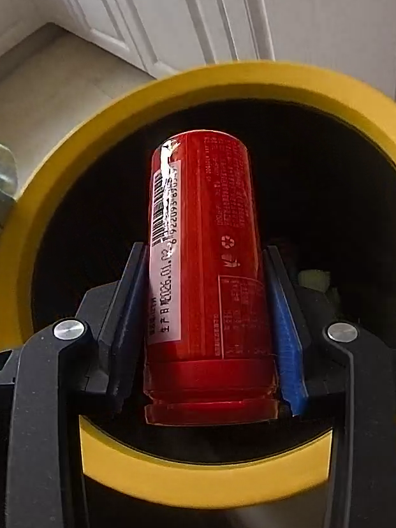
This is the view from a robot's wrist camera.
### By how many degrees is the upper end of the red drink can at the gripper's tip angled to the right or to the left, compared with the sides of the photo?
5 degrees left

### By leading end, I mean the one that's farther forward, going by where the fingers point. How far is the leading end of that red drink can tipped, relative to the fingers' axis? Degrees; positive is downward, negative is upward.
-38

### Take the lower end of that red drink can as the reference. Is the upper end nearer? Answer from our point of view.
no

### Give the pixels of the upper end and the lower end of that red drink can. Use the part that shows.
(194, 130) and (218, 425)

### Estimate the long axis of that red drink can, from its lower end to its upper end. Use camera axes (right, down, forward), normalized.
[-0.06, -0.92, 0.38]

